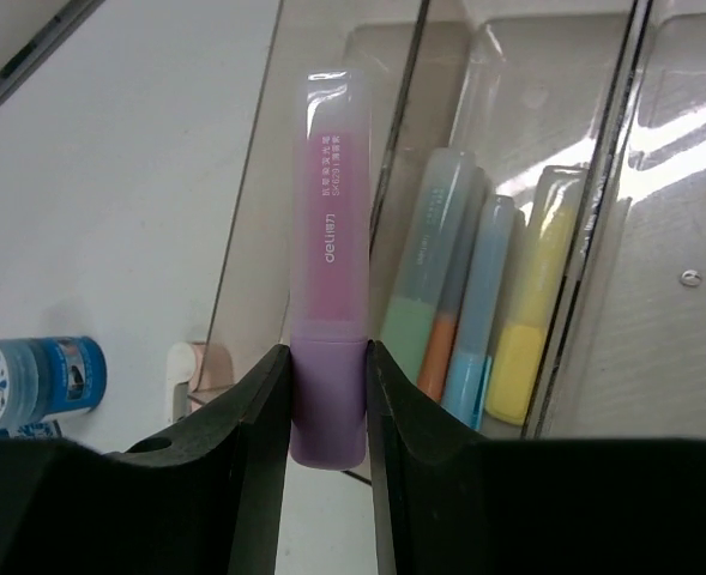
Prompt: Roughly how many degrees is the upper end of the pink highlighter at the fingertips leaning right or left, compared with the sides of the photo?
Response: Right by 2°.

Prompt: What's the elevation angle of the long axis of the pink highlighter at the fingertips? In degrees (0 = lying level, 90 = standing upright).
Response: 3°.

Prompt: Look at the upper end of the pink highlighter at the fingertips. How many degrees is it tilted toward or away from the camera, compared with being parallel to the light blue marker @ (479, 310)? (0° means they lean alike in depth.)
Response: Away by 2°.

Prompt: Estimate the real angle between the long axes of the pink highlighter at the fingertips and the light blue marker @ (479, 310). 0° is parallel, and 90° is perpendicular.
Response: 8°.

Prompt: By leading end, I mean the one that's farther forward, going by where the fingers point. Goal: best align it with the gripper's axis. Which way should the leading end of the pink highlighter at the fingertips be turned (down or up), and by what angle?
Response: Turn it down by 41°.

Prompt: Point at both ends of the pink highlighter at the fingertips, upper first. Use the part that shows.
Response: (337, 69) and (323, 468)

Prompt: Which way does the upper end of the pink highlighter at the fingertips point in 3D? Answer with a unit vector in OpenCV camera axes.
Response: x=0.04, y=-1.00, z=-0.01

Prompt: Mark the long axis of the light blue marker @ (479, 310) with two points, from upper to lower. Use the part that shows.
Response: (500, 195) and (457, 424)

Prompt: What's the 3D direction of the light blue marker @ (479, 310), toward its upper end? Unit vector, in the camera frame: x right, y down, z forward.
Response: x=0.18, y=-0.98, z=-0.03

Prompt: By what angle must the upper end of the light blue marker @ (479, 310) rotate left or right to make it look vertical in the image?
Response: Turn it left by 11°.

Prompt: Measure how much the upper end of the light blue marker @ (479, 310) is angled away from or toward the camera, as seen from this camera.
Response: Toward by 2°.

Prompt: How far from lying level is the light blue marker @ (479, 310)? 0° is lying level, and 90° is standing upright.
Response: 0°.

